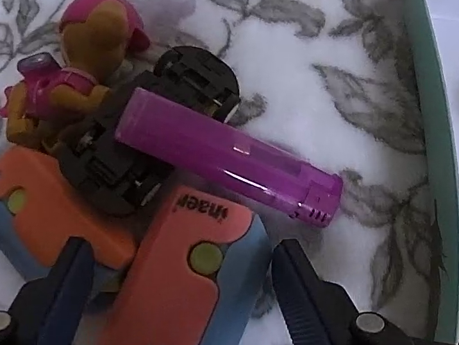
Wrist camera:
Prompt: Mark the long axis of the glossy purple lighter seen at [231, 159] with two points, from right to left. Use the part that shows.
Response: [338, 208] and [123, 110]

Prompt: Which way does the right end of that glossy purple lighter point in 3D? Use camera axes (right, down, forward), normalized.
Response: x=0.90, y=0.40, z=0.18

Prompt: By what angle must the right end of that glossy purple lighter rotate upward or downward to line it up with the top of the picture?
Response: turn it 24° up

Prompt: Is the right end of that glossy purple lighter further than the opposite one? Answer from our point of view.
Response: yes

